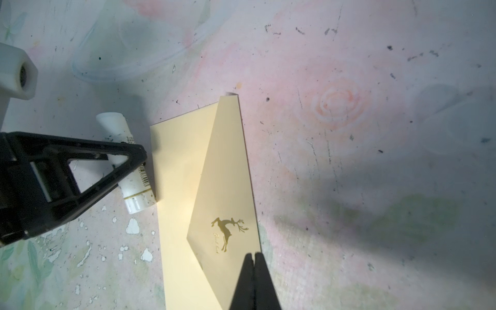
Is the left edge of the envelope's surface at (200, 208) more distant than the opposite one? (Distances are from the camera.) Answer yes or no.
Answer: Yes
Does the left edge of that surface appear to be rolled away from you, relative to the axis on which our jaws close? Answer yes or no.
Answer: Yes
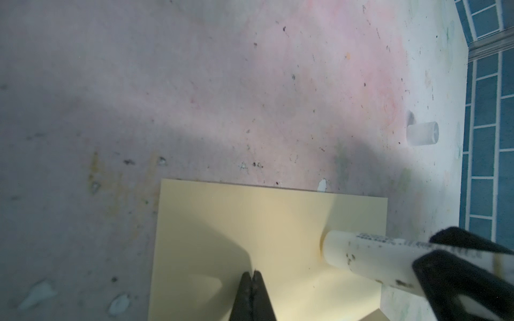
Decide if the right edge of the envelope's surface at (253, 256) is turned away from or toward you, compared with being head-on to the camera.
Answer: Away from me
